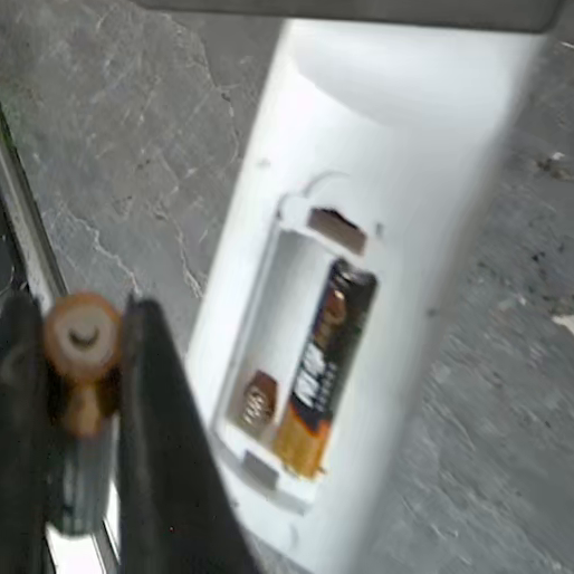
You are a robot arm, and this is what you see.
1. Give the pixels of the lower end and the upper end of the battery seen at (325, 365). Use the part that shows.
(290, 472) and (357, 266)
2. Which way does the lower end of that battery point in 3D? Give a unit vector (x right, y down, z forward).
x=-0.33, y=0.82, z=0.47
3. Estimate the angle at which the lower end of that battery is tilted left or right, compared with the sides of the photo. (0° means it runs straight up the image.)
left by 18 deg
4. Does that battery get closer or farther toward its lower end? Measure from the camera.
farther
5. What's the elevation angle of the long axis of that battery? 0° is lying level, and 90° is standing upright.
29 deg
